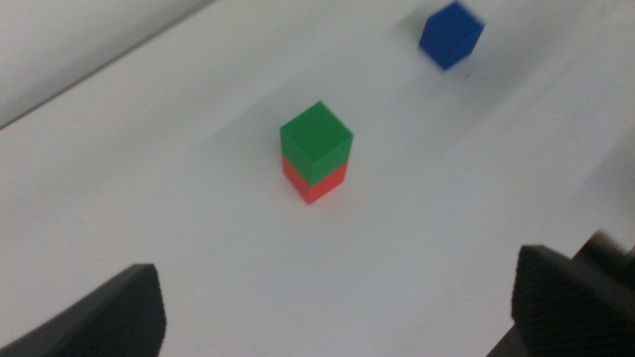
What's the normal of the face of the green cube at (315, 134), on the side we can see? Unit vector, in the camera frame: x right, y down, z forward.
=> (0.04, -0.32, -0.95)
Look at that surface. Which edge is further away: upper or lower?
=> upper
